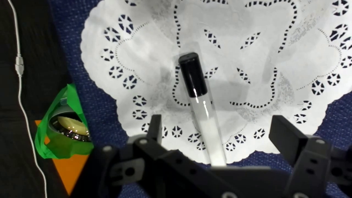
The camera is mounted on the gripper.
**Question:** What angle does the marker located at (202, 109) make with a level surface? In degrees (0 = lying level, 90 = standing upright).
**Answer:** 4 degrees

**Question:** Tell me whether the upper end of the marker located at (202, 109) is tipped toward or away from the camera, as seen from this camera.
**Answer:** toward the camera

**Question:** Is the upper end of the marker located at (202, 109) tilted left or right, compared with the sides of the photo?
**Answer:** left

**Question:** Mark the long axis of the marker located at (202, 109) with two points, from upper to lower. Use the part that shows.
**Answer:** (185, 54) and (220, 166)

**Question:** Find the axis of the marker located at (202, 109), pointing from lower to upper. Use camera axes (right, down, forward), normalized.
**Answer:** [-0.31, -0.80, -0.51]

